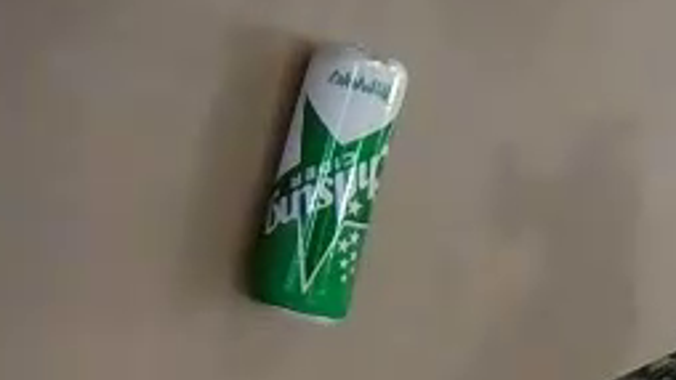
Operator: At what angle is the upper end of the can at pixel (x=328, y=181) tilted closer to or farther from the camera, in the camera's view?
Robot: closer by 4°
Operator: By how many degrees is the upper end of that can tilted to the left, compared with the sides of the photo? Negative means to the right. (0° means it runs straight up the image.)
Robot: -15
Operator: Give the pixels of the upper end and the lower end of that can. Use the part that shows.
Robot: (x=367, y=51) and (x=295, y=313)
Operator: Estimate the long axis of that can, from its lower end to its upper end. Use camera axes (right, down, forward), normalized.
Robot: (0.27, -0.96, -0.07)
